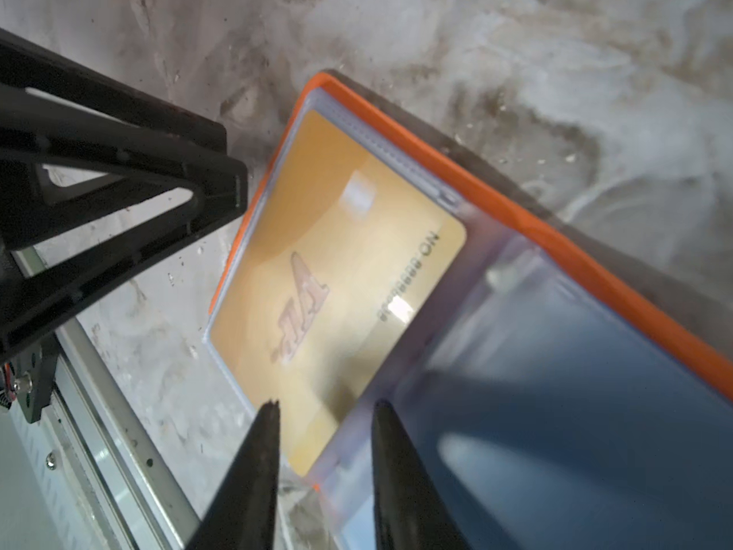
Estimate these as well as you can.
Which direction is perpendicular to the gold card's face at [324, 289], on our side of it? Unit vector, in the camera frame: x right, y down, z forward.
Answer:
(-0.55, 0.17, -0.82)
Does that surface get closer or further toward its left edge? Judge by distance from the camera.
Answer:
further
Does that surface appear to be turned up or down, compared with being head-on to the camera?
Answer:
down
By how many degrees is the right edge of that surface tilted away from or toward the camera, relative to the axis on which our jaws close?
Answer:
toward by 40°
